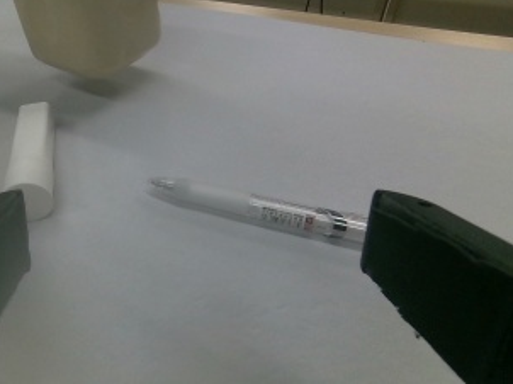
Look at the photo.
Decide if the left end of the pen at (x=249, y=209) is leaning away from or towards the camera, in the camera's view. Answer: away
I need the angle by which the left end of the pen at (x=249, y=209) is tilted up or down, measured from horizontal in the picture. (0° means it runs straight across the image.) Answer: 13 degrees up
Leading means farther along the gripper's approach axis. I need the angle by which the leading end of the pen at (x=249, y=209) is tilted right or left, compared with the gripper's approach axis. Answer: 65 degrees left
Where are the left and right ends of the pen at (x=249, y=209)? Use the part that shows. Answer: (x=147, y=185) and (x=365, y=236)
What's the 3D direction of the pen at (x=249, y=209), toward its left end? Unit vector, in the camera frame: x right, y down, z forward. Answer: x=-0.97, y=-0.21, z=0.14
